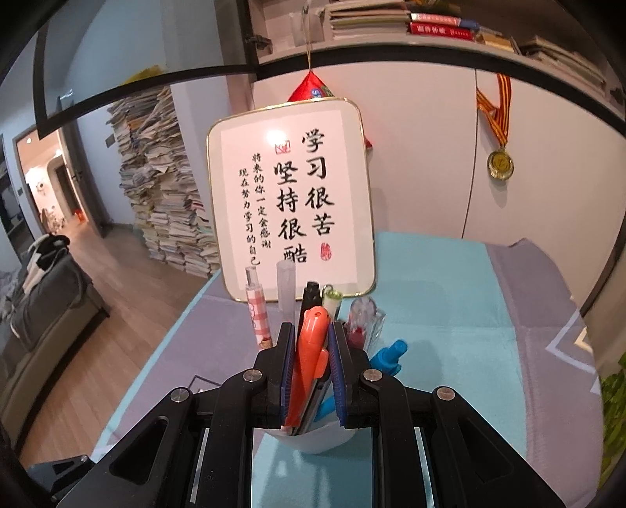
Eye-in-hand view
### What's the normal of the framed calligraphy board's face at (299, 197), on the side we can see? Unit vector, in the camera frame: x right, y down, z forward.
(-0.09, 0.19, -0.98)

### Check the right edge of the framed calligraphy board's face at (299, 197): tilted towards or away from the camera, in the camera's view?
towards the camera

